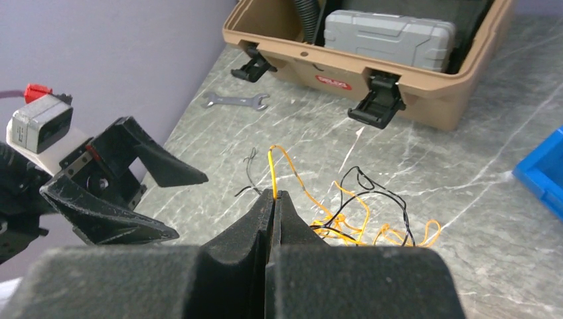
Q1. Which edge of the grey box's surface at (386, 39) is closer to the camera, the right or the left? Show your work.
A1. Normal (right, down, forward): x=-0.68, y=0.40, z=-0.62
Result: The right edge.

